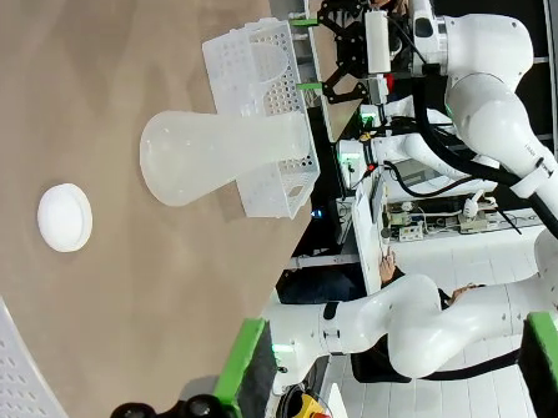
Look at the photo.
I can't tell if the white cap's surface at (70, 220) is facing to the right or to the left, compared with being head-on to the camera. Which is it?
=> Right
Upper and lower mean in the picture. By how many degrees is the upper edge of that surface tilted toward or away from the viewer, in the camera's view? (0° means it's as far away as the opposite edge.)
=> 8° away
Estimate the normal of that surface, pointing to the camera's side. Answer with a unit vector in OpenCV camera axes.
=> x=0.94, y=-0.11, z=-0.34
